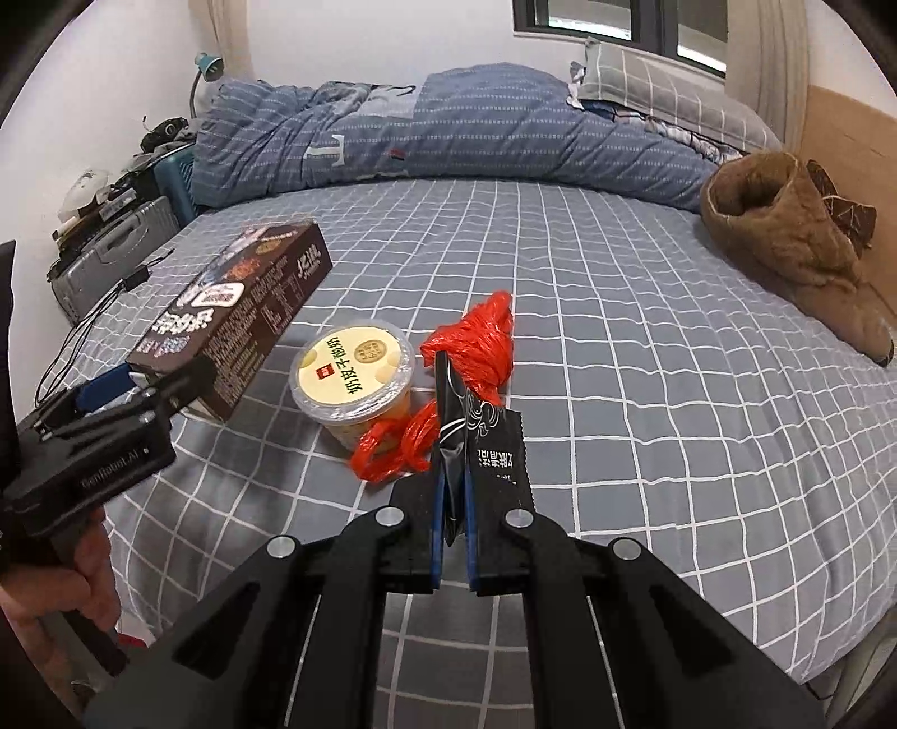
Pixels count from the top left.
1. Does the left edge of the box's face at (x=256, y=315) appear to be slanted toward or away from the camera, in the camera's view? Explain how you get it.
Normal (right, down, forward): (0.95, 0.05, -0.30)
Result: Toward the camera
